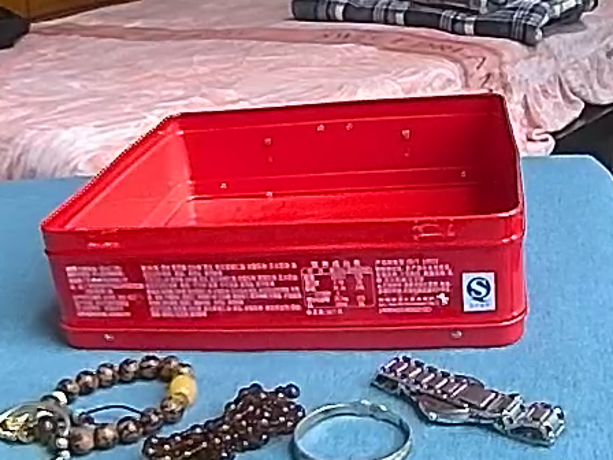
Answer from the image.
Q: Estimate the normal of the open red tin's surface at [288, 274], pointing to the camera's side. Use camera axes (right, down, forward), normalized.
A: x=-0.18, y=0.38, z=-0.91
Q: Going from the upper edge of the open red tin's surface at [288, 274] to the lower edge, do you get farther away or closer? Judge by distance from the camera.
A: farther away
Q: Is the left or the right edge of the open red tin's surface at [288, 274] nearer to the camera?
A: right
